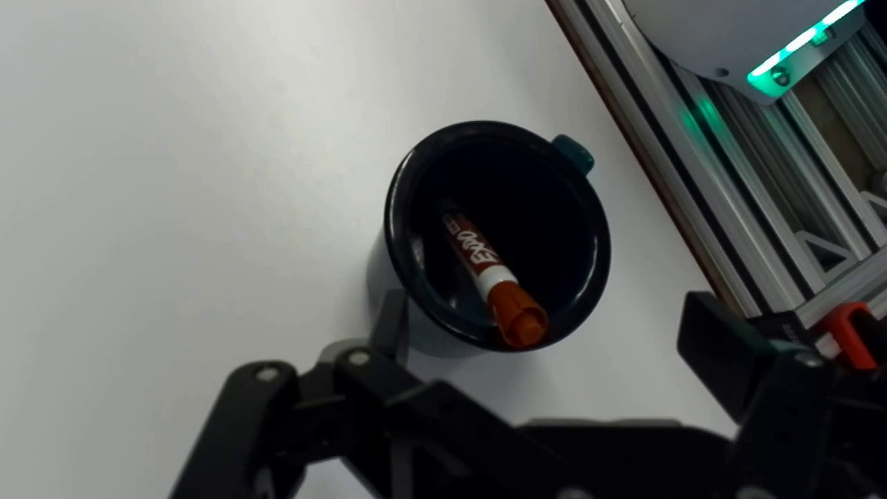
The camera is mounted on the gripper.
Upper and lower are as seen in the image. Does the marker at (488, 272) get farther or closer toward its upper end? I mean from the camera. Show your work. Ends: upper (440, 202); lower (537, 343)
Axis, lower to upper (right, down, forward): (-0.29, -0.49, 0.82)
Result: Farther
